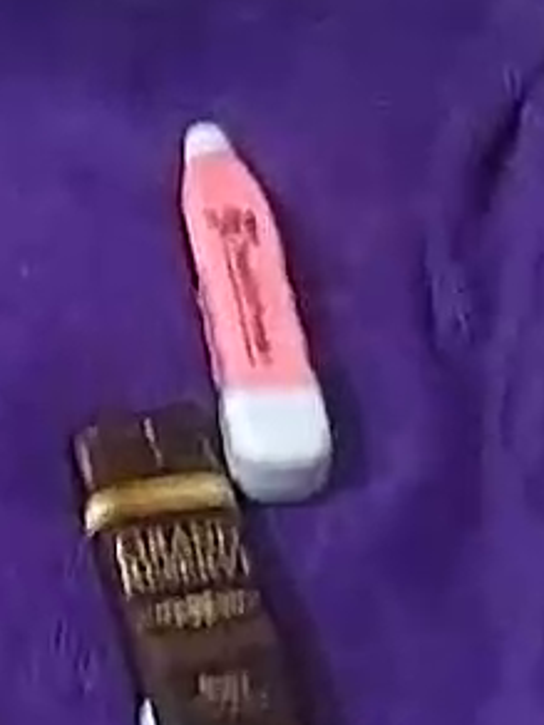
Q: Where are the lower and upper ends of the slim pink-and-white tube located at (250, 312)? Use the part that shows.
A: (291, 503) and (205, 123)
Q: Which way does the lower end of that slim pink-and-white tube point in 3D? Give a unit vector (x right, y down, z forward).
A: x=0.15, y=0.69, z=-0.70
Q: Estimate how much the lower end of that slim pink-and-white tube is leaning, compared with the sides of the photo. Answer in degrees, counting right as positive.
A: 13
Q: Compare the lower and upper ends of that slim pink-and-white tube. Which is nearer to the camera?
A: the lower end
